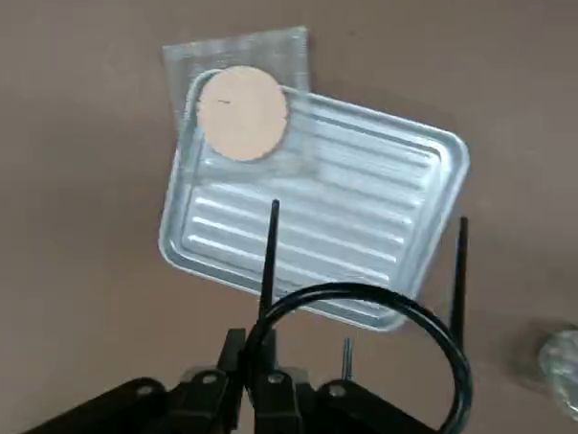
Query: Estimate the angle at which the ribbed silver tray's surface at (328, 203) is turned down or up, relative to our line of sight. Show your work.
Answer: Normal (right, down, forward): [-0.09, 0.19, -0.98]
Result: Down by 9 degrees
